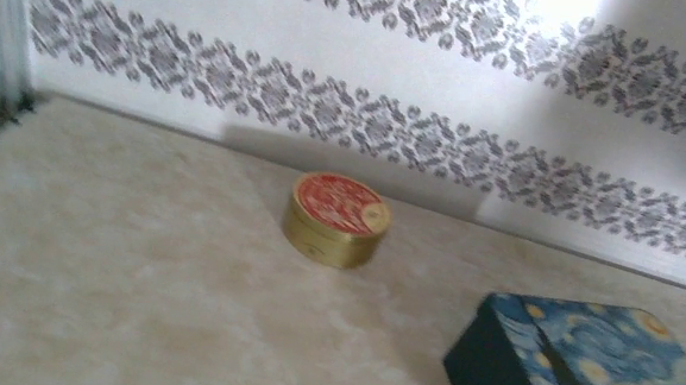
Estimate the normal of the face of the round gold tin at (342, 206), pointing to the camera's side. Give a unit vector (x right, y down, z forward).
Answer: x=0.32, y=-0.79, z=-0.52
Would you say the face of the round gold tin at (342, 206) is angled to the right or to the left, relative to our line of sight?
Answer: to the right
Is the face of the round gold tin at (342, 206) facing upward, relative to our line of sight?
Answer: yep
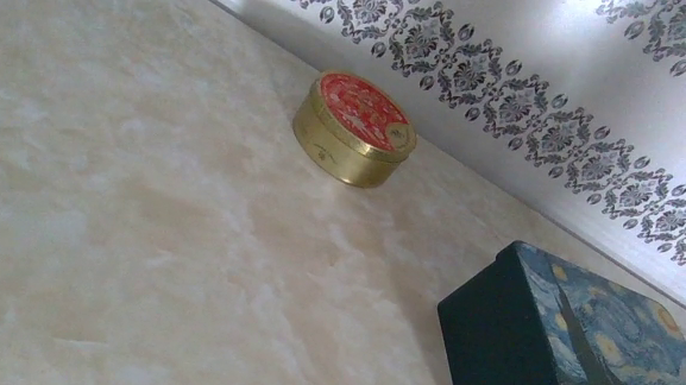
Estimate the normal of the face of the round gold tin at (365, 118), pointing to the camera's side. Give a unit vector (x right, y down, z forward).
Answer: x=0.52, y=-0.65, z=-0.56
